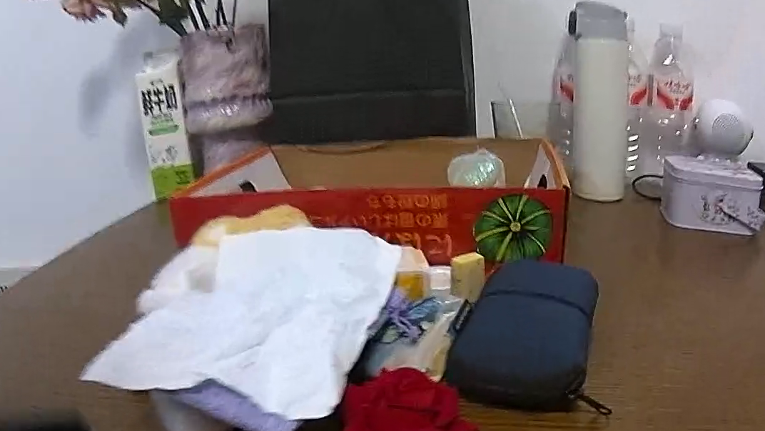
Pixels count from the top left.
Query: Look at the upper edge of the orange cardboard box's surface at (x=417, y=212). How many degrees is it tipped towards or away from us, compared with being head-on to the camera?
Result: towards by 19 degrees
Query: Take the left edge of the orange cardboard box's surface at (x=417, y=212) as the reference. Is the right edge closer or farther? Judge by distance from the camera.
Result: closer
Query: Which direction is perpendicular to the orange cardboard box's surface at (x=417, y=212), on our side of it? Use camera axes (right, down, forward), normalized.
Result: (-0.21, 0.33, -0.92)
